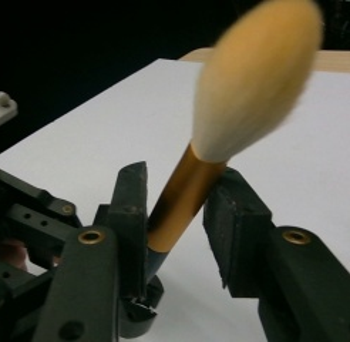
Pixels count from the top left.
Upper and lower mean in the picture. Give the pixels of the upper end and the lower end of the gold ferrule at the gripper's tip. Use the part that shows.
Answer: column 211, row 154 and column 152, row 248
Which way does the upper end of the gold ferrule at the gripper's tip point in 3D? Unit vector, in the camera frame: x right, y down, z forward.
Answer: (0.45, -0.77, -0.45)
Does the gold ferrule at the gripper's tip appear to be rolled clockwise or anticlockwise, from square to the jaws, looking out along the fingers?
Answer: clockwise
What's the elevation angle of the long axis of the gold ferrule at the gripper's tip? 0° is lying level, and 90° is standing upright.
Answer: 47 degrees
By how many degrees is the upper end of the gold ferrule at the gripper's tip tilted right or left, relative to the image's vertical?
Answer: right by 32 degrees
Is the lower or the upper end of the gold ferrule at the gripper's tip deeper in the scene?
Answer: the lower end
